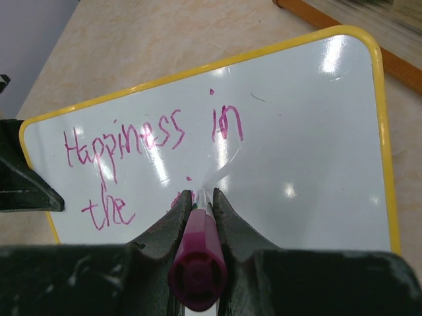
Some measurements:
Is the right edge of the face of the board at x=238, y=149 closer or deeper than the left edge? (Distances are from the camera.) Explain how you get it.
Normal (right, down, forward): (-0.35, 0.22, -0.91)
Result: Closer.
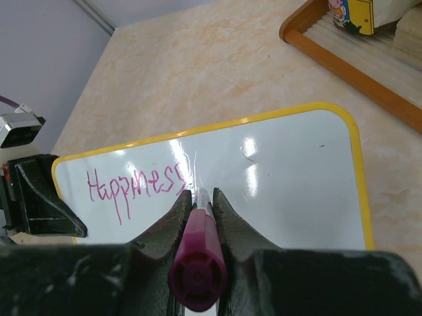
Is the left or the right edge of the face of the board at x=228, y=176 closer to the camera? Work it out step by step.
Normal (right, down, forward): (-0.45, 0.19, -0.87)
Result: Right.
